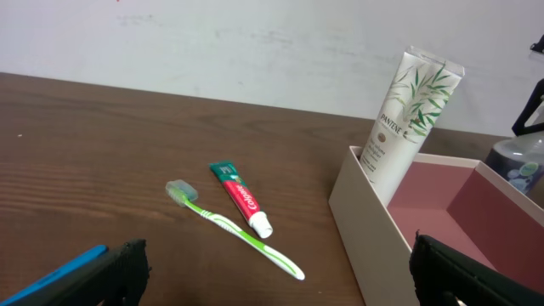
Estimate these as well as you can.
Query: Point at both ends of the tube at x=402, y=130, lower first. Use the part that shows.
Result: x=368, y=198 and x=439, y=53
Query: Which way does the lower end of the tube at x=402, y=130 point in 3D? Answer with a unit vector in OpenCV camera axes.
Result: [-0.23, 0.87, 0.44]
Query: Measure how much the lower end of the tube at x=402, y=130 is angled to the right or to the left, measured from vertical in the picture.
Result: to the left by 26°
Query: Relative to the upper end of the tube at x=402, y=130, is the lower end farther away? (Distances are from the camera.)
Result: yep
